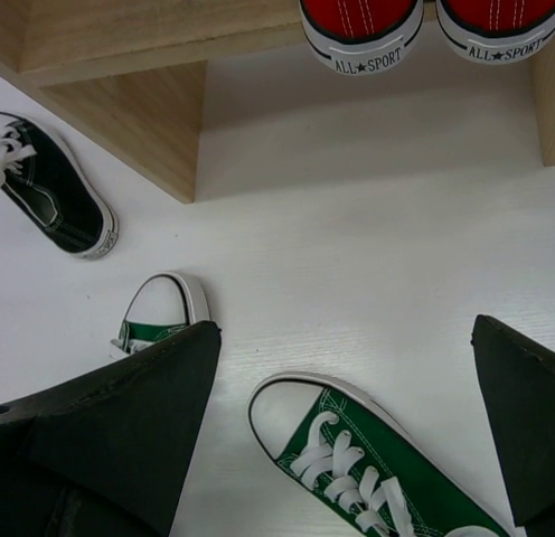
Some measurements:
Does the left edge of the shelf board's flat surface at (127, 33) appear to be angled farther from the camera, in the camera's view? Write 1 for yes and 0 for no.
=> 1
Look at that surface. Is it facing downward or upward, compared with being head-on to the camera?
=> Up
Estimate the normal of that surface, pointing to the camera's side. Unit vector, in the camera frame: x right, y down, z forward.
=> x=-0.36, y=-0.23, z=-0.91
